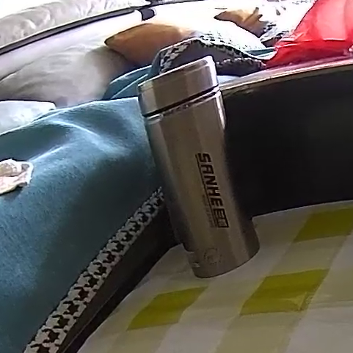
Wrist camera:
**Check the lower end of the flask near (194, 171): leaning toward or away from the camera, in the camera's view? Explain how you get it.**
Ends: lower (222, 275); upper (174, 68)
Axis, upper to lower (right, down, forward): [0.31, 0.94, 0.16]
Result: Away

